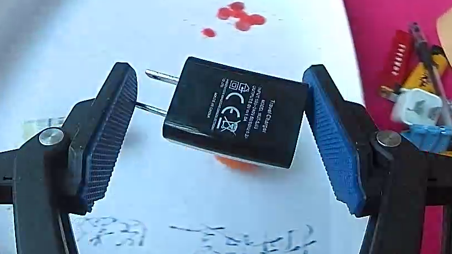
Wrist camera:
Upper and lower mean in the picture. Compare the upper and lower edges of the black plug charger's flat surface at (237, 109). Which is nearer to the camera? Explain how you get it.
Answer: Normal (right, down, forward): [-0.05, -0.21, -0.98]
Result: Lower
